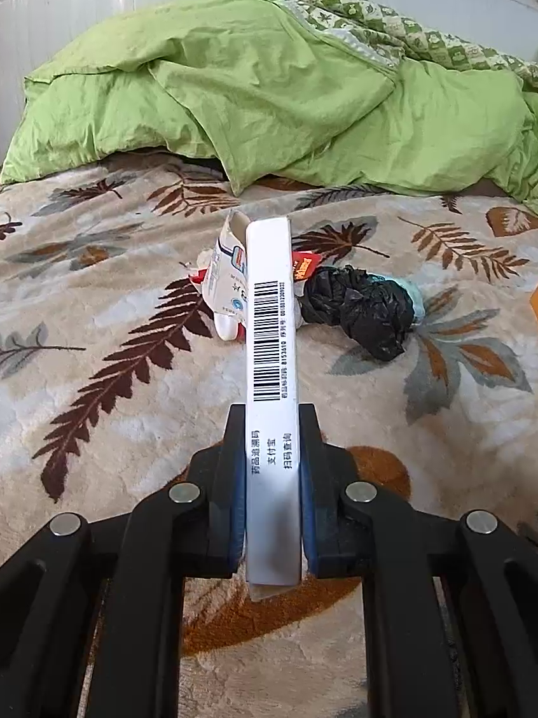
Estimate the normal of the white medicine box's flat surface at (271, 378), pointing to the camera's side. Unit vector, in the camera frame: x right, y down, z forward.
[-0.18, -0.32, -0.93]

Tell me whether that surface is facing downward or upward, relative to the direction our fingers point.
Upward

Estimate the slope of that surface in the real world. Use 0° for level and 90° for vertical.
30°

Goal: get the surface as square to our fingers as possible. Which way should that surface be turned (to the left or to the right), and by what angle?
Turn it to the right by 14°

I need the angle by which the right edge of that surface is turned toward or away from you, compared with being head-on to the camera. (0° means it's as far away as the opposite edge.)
Toward me by 10°

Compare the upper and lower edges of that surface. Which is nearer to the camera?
The lower edge

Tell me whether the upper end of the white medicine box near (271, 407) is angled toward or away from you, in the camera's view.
Away from me

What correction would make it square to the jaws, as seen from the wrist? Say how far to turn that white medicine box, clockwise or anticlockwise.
Turn it clockwise by 1°

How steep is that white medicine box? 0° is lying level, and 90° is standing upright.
28°

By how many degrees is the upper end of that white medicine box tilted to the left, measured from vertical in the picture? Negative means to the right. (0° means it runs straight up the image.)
1

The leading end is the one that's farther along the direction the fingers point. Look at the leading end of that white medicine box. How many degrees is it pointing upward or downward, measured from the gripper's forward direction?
Upward by 49°

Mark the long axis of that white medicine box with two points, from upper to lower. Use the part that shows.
(269, 216) and (274, 596)

